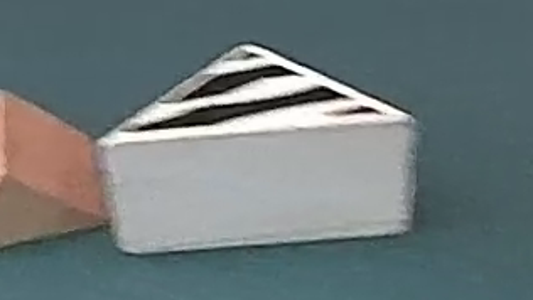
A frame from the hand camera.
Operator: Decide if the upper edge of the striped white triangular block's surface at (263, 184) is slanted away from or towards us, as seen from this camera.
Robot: towards us
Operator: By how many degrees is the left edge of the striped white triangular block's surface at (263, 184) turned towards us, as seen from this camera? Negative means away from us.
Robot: 3
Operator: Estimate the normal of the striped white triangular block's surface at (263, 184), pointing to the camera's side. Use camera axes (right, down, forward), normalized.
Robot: x=0.05, y=0.59, z=-0.81
